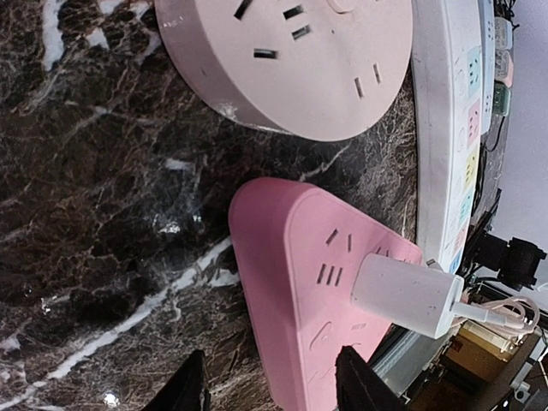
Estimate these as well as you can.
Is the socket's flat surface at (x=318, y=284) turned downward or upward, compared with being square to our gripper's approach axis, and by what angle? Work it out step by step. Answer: Normal (right, down, forward): (0.66, 0.16, -0.73)
Fingers: (-0.02, -0.40, 0.92)
Result: 11 deg up.
